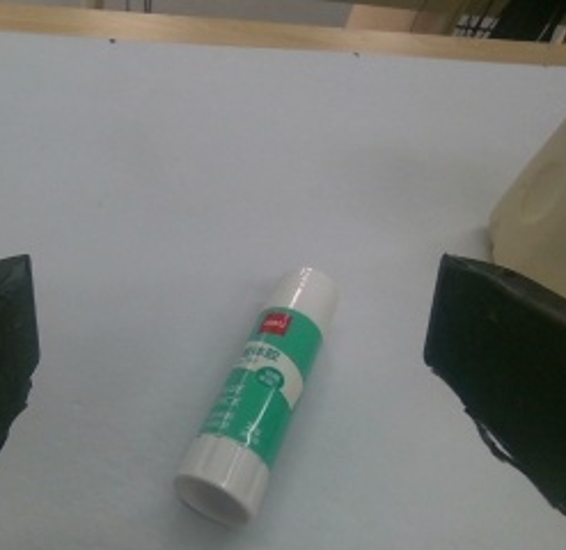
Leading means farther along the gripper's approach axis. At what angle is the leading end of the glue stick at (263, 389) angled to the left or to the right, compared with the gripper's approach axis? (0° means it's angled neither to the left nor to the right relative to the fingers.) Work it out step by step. Ends: upper (314, 269); lower (209, 516)
Axis, lower to upper (right, down, forward): x=0.30, y=-0.63, z=0.72
Fingers: x=-0.19, y=-0.32, z=0.93
Result: 28 degrees right
